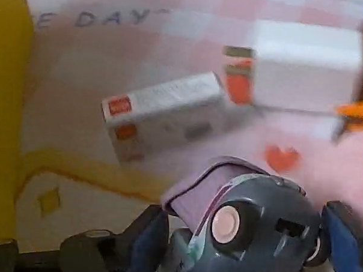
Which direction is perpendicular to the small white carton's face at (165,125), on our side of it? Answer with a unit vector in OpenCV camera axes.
[0.27, 0.72, -0.64]
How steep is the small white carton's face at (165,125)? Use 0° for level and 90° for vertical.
87 degrees
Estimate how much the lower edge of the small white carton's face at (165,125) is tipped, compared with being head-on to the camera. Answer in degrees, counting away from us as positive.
47
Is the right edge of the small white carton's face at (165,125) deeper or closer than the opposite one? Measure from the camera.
Deeper
